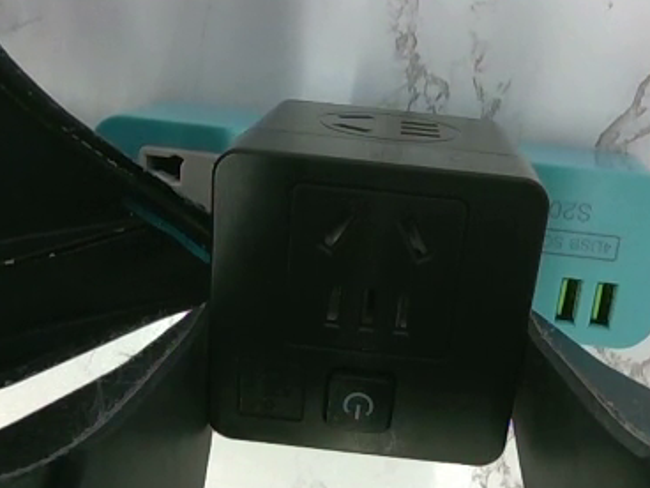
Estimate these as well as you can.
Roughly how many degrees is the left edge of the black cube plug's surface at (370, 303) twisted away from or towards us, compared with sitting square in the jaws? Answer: Away by 3°
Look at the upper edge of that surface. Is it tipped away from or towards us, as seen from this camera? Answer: Towards
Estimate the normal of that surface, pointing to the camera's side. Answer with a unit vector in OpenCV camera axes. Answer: [-0.12, 0.26, -0.96]
